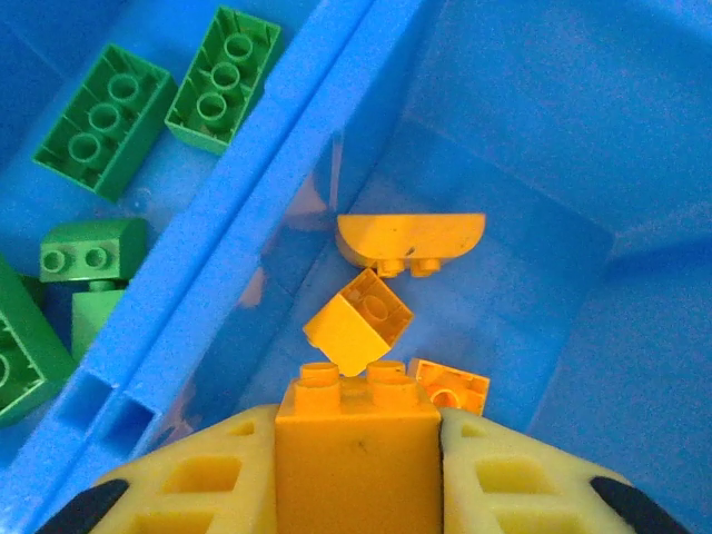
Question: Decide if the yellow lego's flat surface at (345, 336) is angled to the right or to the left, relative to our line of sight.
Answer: To the left

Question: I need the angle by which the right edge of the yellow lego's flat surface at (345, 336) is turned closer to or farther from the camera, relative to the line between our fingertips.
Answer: 22° closer to the camera

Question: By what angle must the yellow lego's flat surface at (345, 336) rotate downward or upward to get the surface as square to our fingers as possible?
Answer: Turn it 9° downward

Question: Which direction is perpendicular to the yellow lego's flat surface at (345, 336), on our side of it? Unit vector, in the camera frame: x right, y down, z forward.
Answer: [-0.37, 0.28, -0.89]

